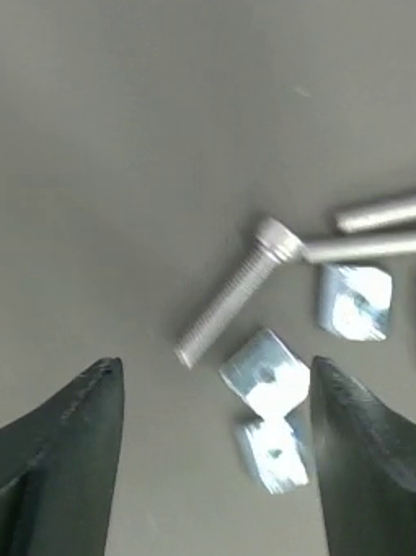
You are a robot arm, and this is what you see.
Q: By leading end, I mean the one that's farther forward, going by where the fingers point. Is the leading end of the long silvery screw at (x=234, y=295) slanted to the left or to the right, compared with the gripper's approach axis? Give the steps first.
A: Ends: upper (x=289, y=229); lower (x=179, y=361)
Axis, lower to upper (right, down, forward): [0.63, -0.77, -0.13]
Fingers: [0.01, -0.75, 0.66]
Result: to the right
